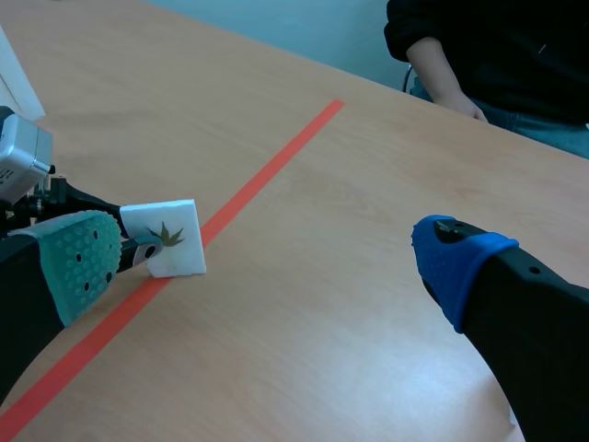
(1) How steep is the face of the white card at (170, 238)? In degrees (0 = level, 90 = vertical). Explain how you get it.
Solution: Normal (right, down, forward): x=0.16, y=0.65, z=-0.74
Up: x=0.07, y=-0.64, z=-0.77
Result: 80 degrees.
